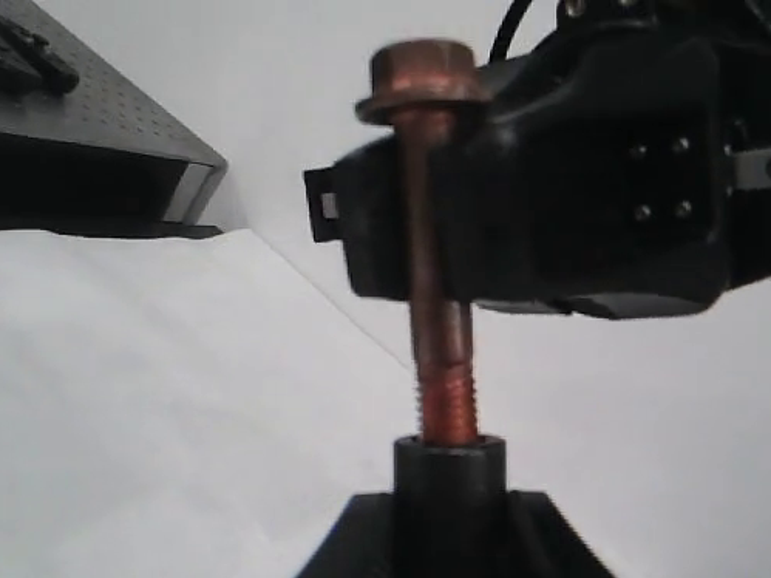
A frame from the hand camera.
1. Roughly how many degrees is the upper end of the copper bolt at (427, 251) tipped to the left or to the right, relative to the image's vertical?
7° to the left
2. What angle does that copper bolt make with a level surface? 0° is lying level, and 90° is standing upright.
48°
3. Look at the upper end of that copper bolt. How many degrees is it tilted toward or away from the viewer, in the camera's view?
7° toward the viewer
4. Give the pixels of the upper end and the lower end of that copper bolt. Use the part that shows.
(402, 42) and (450, 447)
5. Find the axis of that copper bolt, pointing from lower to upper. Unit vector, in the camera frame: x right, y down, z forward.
x=-0.13, y=-0.98, z=-0.15
